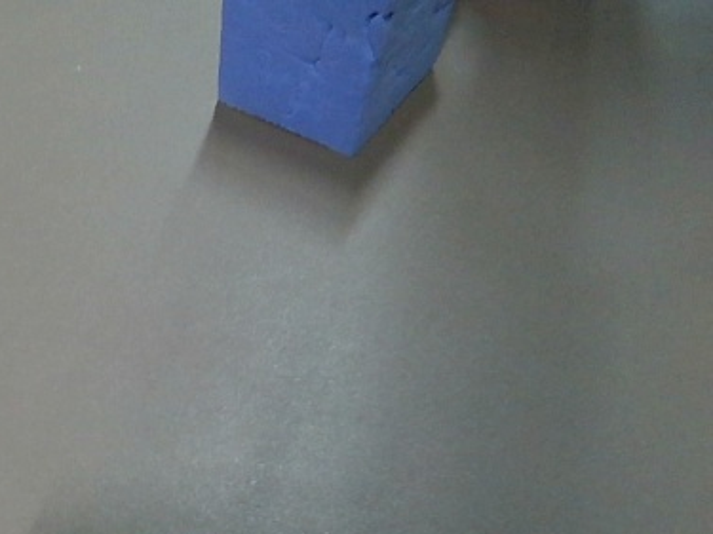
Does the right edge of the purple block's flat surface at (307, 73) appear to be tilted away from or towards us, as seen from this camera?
Towards us.
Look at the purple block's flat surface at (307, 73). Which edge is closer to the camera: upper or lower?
The upper edge.
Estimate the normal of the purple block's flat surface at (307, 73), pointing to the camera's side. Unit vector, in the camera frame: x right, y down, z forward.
(-0.46, 0.60, -0.65)
